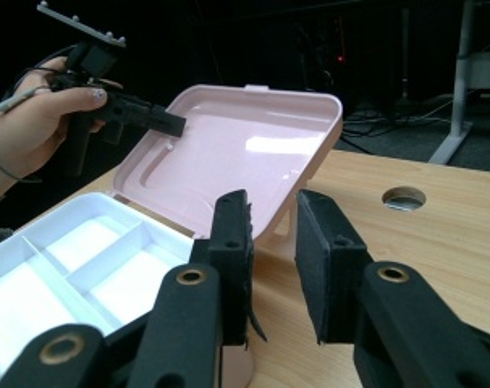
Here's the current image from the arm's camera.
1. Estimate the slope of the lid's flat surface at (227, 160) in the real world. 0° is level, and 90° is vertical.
17°.
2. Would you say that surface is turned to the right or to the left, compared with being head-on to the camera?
Left.
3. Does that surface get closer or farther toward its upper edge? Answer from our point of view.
Farther.
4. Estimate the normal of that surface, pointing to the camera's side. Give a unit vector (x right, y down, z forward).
x=-0.37, y=-0.57, z=-0.73
